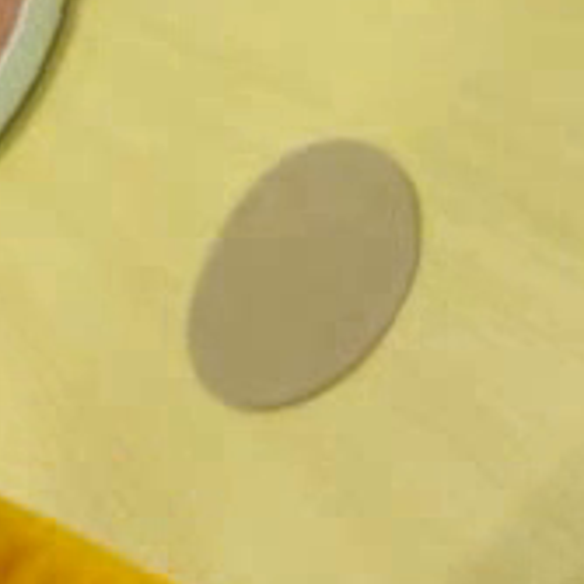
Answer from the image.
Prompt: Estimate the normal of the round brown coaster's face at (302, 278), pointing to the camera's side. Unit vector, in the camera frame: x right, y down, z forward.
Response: x=-0.60, y=-0.39, z=-0.70

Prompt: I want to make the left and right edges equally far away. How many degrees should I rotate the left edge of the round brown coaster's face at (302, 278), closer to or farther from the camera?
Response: turn it closer to the camera by 41°

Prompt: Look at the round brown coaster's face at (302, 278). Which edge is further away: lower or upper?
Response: the upper edge

